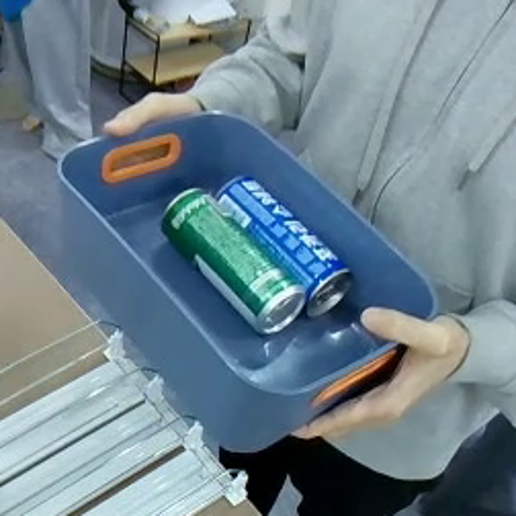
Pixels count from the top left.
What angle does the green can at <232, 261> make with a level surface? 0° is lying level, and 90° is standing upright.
2 deg
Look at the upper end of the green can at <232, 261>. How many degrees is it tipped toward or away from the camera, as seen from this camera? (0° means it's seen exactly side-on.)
Away by 27 deg
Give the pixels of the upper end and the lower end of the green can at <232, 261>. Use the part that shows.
<172, 202> and <291, 322>
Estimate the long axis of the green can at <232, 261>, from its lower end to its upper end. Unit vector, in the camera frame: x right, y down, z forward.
(-0.64, -0.64, 0.42)
